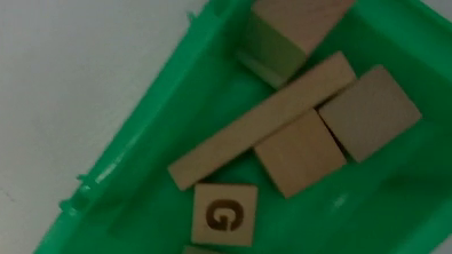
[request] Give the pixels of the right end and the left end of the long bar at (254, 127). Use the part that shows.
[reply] (350, 65) and (173, 179)
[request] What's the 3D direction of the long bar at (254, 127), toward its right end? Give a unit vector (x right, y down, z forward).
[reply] [0.85, -0.53, 0.05]
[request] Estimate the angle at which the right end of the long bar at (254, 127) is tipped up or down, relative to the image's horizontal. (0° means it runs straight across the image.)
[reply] Up by 33 degrees.
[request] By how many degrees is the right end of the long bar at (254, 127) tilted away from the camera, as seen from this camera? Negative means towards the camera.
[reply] 6
